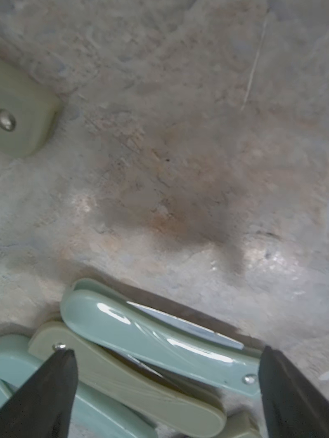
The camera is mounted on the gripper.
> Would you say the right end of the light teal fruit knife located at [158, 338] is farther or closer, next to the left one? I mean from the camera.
Farther
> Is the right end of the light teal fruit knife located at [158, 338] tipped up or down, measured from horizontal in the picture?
Down
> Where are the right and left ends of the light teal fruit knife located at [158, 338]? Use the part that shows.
[262, 378] and [61, 301]
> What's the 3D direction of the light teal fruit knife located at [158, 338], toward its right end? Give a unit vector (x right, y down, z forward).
x=0.87, y=0.42, z=0.26
